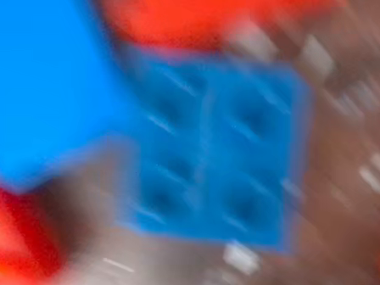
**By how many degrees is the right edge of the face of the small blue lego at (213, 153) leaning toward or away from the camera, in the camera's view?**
4° toward

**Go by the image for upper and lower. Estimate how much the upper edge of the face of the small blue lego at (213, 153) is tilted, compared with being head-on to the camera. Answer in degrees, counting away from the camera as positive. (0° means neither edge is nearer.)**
-2

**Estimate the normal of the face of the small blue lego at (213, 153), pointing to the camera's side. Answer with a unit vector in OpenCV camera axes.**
(-0.10, 0.02, -0.99)

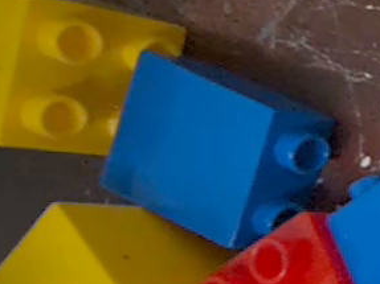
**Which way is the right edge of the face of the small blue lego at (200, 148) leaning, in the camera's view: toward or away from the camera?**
toward

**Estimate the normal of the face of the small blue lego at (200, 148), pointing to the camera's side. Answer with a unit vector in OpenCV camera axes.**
(-0.77, -0.08, -0.63)

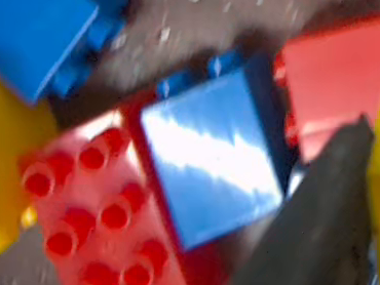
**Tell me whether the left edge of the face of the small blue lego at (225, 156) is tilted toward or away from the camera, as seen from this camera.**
away

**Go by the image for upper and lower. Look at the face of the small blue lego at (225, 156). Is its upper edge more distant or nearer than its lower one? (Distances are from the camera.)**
nearer

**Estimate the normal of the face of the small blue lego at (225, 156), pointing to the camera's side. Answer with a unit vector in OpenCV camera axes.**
(-0.40, 0.35, -0.84)

